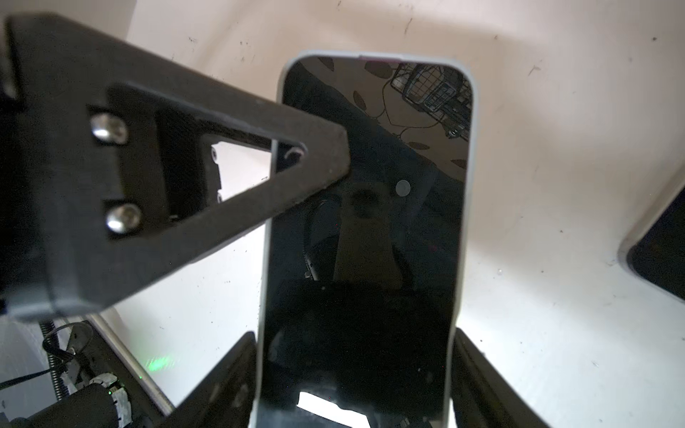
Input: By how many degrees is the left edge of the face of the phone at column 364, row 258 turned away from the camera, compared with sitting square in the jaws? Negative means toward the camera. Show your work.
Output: Normal (right, down, forward): [-0.10, 0.03, -0.99]
Line between the fingertips: [1.00, 0.00, -0.02]
Result: 4
